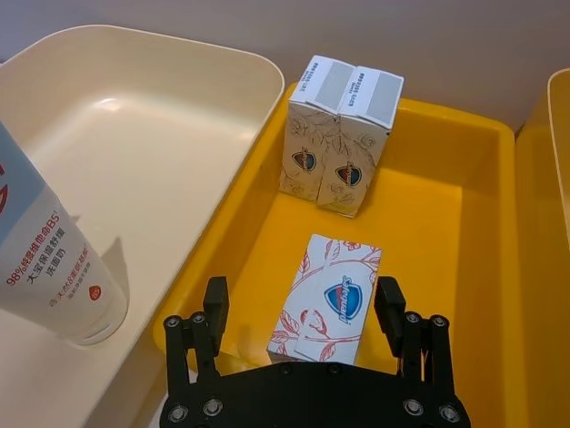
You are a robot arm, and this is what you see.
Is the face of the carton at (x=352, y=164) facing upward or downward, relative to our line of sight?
downward
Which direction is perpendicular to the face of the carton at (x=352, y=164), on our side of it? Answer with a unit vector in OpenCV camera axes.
[-0.37, 0.73, -0.57]
